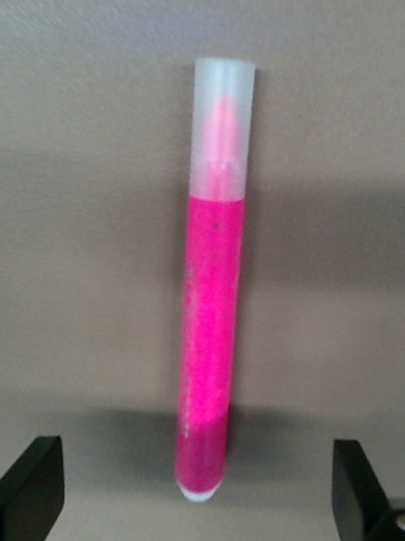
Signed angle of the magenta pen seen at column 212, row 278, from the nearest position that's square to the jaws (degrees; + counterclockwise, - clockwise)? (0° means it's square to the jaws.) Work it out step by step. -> Ends: lower column 196, row 501; upper column 228, row 59
Axis, upper to lower (right, down, forward): x=-0.06, y=0.96, z=0.27
Fingers: x=0.06, y=-0.12, z=0.99
Result: -5
